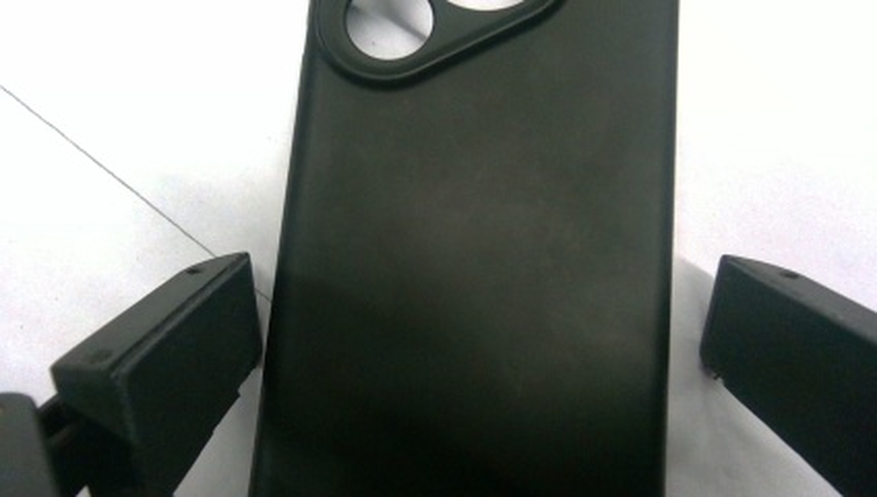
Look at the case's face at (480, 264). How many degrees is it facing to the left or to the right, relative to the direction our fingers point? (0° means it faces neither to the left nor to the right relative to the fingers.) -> Left by 1 degree.
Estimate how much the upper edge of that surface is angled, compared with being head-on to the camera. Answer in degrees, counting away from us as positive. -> 2
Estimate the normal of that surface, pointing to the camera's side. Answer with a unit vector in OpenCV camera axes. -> x=-0.01, y=-0.07, z=-1.00
